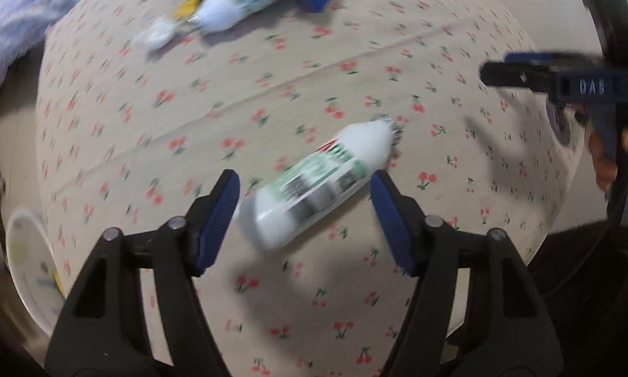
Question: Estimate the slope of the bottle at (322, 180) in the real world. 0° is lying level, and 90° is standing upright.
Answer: 1°

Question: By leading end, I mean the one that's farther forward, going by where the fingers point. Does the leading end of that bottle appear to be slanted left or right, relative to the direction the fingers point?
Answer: right

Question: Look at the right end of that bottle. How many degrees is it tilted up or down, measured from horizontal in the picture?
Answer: 39° up

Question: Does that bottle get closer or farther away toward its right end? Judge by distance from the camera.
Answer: farther away

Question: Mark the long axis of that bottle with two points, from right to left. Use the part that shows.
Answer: (393, 118) and (246, 237)

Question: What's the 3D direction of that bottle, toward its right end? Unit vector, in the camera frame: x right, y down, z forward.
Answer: [0.76, -0.62, 0.17]

